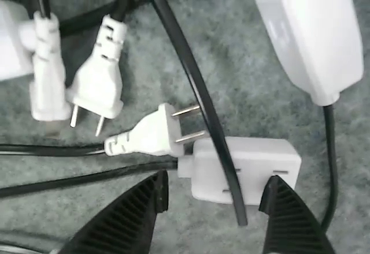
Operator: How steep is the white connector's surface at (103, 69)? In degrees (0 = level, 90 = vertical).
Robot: 13°
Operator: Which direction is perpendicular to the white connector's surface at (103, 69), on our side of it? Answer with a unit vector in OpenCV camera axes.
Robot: [0.16, 0.28, -0.95]
